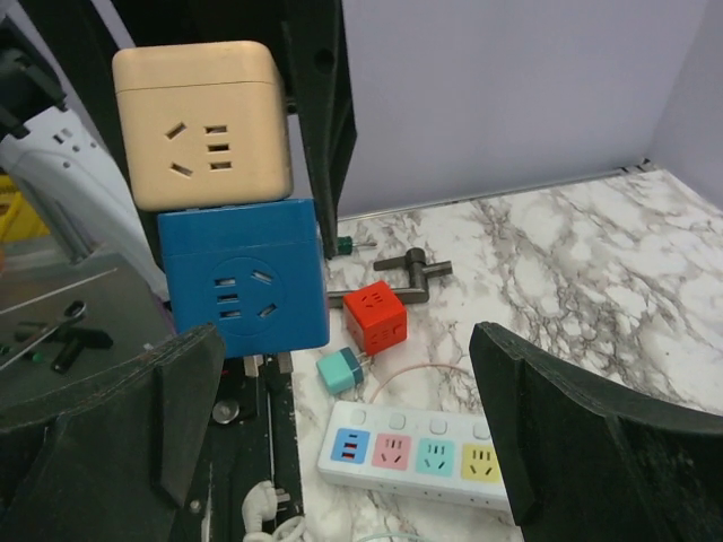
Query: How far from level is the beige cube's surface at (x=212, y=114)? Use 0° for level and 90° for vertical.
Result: 56 degrees
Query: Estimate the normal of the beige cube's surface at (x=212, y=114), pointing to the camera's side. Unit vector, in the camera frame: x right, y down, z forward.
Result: x=0.06, y=0.18, z=-0.98
